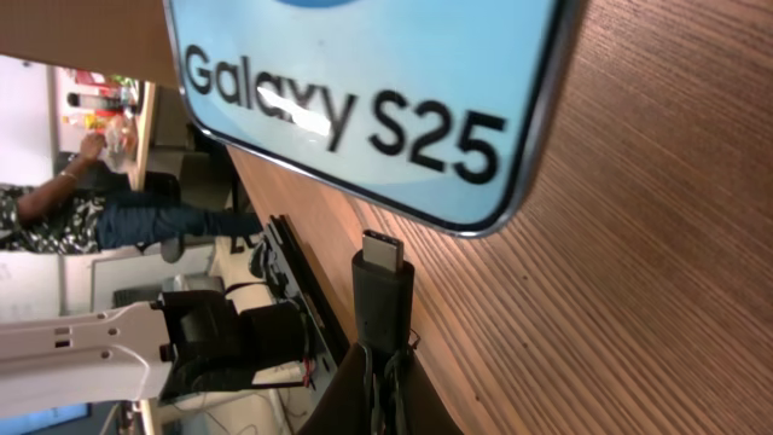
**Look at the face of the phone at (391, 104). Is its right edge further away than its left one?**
no

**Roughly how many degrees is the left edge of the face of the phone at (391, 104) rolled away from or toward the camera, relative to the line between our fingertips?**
34 degrees away from the camera

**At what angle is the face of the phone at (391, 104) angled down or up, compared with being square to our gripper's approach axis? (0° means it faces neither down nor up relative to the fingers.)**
3 degrees down

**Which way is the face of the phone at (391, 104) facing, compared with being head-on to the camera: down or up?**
down

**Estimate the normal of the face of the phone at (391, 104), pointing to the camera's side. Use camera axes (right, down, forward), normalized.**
[-0.56, 0.38, -0.74]

